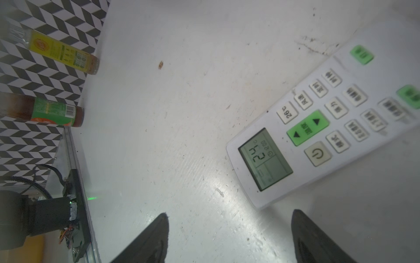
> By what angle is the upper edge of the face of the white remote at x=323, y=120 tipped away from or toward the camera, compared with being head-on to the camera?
13 deg away.
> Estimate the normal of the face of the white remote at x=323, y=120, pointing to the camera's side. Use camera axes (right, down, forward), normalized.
x=-0.60, y=-0.17, z=-0.78
